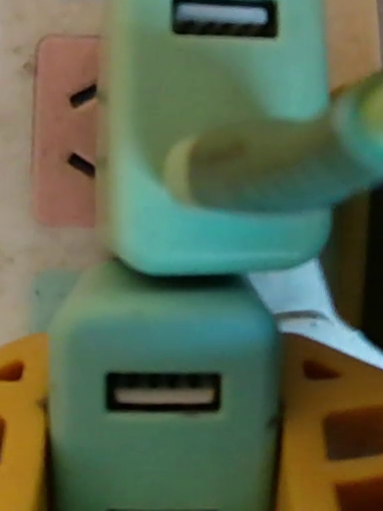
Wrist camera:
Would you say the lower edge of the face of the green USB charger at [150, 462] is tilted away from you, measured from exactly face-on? yes
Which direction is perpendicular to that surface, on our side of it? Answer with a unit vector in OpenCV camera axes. (0.05, 0.09, -1.00)
